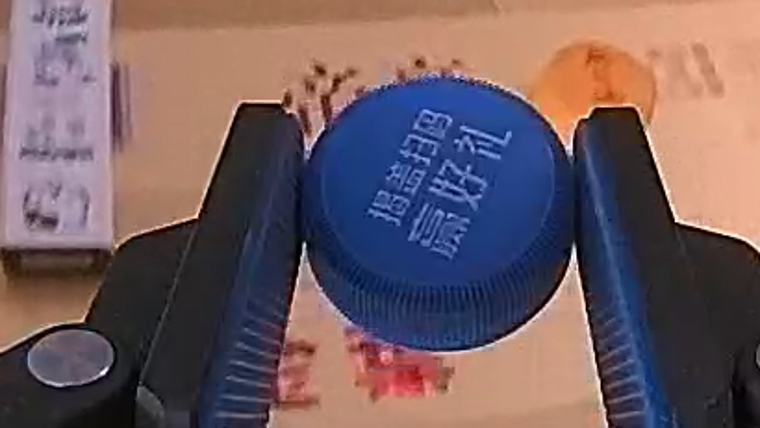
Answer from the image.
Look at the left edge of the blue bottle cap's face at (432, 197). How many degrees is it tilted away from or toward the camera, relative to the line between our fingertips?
Toward by 6 deg.
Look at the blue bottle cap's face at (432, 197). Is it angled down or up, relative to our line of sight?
Up.
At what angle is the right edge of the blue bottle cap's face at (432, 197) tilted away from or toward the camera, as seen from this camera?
Away by 7 deg.
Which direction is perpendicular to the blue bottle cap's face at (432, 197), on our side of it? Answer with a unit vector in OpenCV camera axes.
(0.07, -0.34, -0.94)
